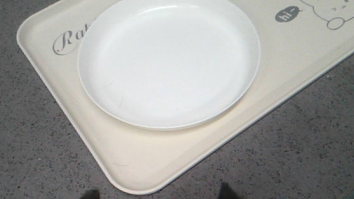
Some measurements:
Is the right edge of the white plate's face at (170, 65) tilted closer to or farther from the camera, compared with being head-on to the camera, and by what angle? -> 6 deg closer to the camera.
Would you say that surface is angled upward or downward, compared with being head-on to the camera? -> Upward.
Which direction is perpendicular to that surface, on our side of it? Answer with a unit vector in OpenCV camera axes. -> [-0.06, -0.56, -0.82]
